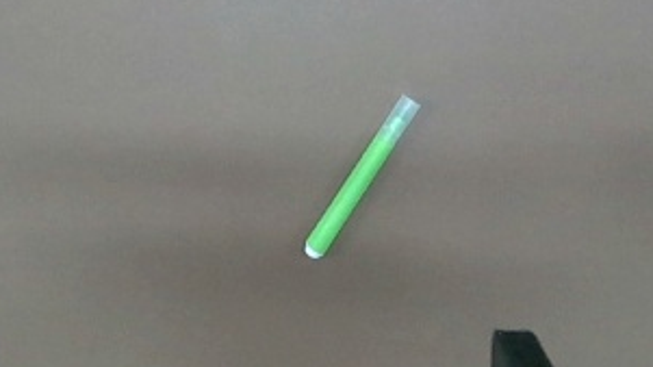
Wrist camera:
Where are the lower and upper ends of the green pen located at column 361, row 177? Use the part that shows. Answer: column 309, row 257 and column 413, row 98
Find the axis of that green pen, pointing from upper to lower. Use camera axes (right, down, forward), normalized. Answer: [-0.55, 0.83, 0.10]
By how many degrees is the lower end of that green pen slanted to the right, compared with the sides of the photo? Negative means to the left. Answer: -33
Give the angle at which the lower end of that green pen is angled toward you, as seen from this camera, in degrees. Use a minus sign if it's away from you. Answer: -4
